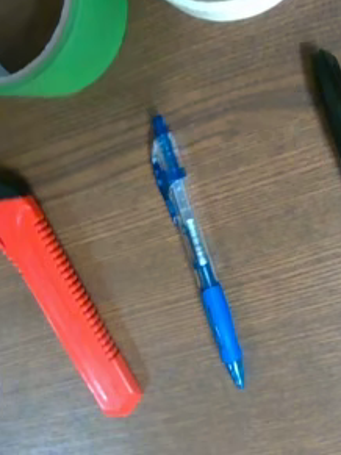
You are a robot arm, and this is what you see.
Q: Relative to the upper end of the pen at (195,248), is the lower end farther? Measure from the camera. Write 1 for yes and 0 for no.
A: 1
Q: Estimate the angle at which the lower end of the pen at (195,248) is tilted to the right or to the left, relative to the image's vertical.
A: To the right by 19°.
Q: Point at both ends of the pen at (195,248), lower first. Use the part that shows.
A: (243,387) and (150,117)
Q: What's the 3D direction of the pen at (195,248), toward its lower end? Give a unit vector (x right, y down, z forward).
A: [0.33, 0.94, 0.10]
